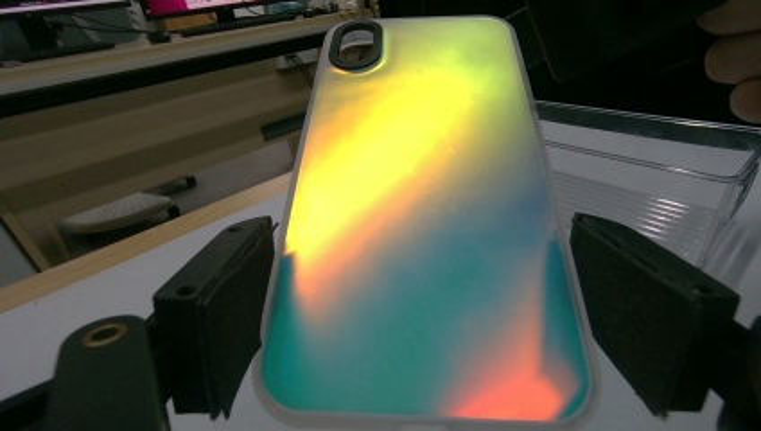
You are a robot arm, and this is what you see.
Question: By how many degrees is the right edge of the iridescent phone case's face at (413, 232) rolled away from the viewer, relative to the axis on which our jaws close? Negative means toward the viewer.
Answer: -3

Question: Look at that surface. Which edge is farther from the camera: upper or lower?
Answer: Upper

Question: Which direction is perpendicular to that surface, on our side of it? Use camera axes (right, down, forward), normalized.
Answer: x=-0.06, y=-0.52, z=-0.85

